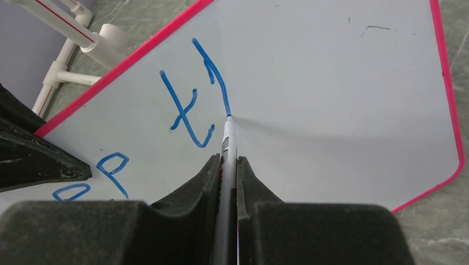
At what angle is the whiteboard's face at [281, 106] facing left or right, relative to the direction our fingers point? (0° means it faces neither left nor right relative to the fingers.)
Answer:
right by 9°
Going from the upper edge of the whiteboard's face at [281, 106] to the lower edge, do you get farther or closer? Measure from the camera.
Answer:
farther
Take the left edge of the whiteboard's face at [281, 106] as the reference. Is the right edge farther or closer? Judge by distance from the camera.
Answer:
farther
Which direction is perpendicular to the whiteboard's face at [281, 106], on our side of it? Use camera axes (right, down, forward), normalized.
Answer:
[0.13, 0.49, -0.86]
